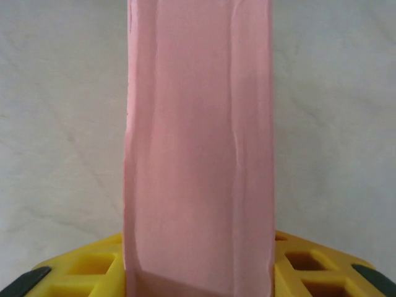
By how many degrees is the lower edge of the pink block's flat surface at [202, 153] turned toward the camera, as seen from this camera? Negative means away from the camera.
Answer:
2
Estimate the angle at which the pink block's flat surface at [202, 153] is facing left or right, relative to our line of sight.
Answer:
right by 4°
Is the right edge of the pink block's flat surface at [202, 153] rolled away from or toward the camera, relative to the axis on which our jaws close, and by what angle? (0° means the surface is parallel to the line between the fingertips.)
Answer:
away by 3°
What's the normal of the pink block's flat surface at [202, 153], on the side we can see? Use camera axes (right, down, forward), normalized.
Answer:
x=0.06, y=-0.05, z=-1.00
